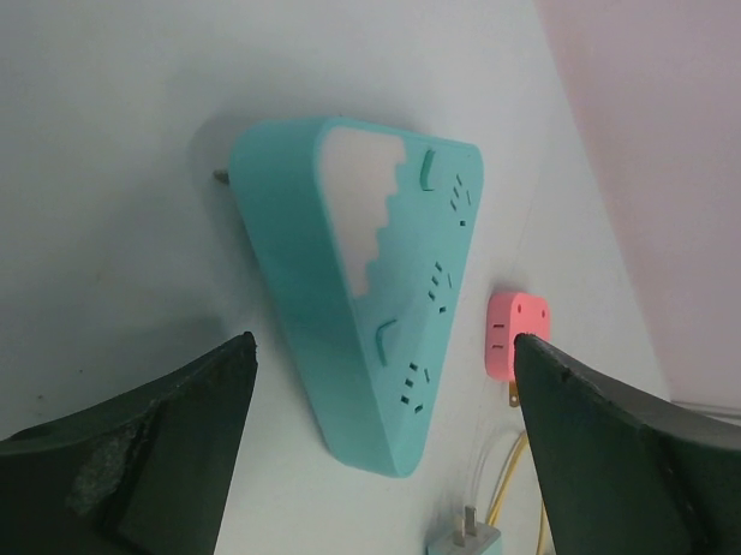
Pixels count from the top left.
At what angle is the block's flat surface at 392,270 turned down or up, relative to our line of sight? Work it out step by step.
Normal (right, down, forward): (0.83, 0.06, -0.55)
Result: 6° down.

